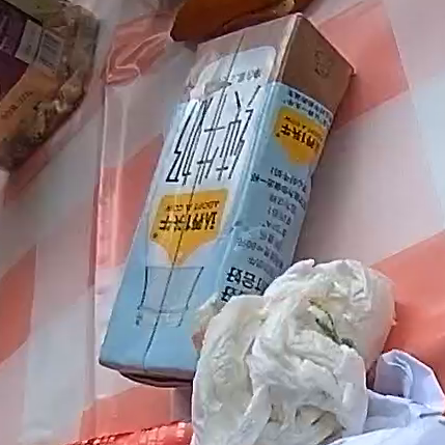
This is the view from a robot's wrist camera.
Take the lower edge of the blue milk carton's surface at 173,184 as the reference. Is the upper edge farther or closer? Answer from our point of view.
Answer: Farther
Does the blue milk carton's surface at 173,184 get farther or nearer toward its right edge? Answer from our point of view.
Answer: Nearer
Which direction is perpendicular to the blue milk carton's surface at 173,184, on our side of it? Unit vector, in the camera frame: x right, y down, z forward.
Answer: (-0.63, -0.39, -0.67)
